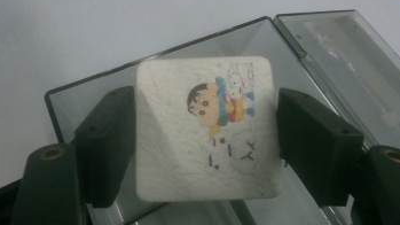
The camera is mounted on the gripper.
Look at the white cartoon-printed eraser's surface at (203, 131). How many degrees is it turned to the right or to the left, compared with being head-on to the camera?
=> to the right by 4 degrees
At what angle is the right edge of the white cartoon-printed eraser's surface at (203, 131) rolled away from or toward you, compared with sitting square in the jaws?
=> toward me by 1 degree
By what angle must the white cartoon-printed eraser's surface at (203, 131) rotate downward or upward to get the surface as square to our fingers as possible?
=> turn it downward by 27 degrees
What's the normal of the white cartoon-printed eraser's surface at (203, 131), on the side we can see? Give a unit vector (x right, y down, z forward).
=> (0.06, -0.05, -1.00)
